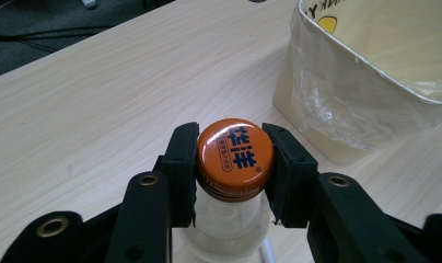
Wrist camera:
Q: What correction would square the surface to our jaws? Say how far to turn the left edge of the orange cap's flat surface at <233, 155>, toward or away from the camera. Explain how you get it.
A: Normal (right, down, forward): [0.04, -0.55, -0.83]
Line between the fingertips: [1.00, 0.00, 0.05]
Result: 0 degrees
